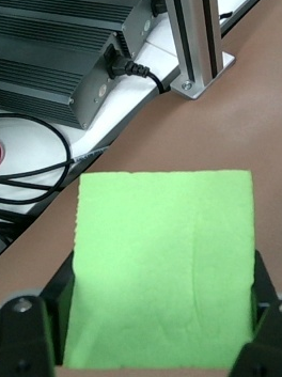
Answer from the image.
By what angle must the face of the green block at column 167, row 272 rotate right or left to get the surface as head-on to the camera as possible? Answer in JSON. {"turn": "right", "degrees": 6}
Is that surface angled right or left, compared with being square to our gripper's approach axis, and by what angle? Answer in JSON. {"direction": "left", "degrees": 3}
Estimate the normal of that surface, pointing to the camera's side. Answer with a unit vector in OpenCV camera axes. [-0.17, -0.26, -0.95]
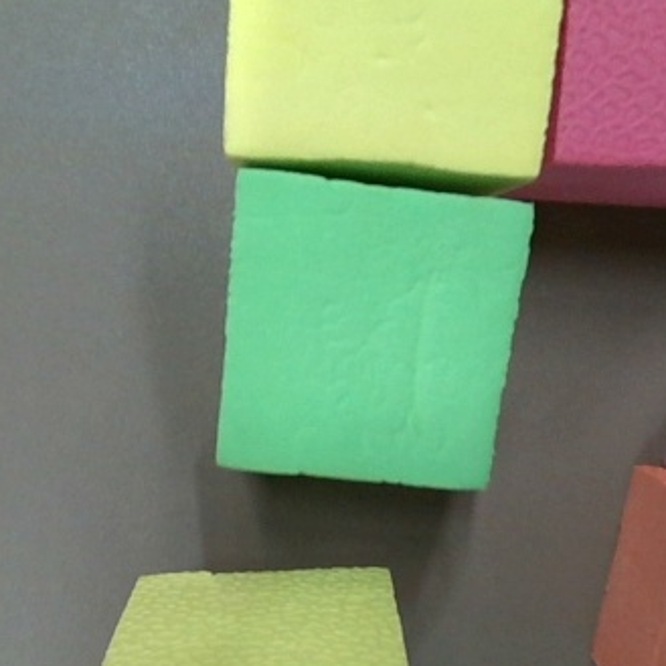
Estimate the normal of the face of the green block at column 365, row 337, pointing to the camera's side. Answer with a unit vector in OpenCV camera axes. [0.07, 0.09, -0.99]
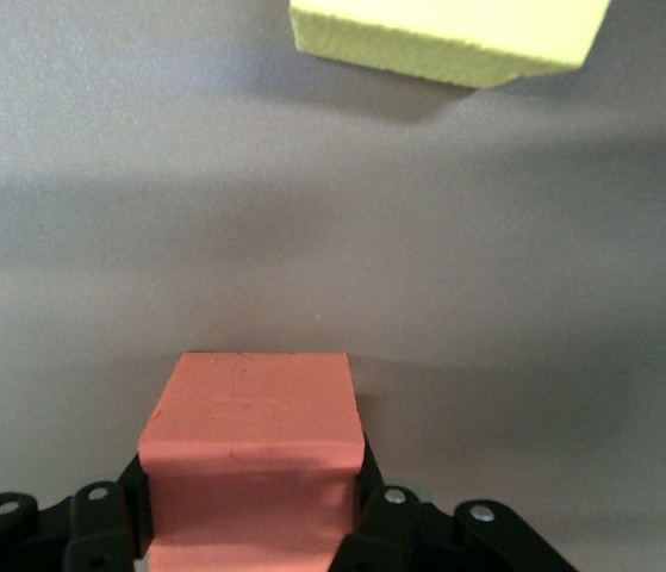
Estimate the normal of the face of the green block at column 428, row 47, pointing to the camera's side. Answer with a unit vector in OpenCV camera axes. [-0.21, 0.93, 0.31]
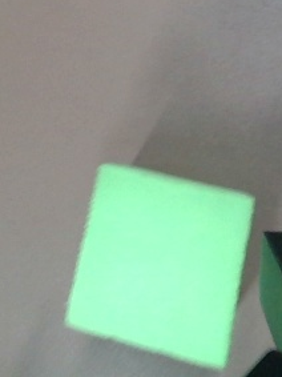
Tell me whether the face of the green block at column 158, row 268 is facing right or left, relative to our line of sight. left
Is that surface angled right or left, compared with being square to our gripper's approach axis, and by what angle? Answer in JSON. {"direction": "left", "degrees": 10}
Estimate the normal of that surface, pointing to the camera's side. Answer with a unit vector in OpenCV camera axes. [-0.18, 0.04, -0.98]
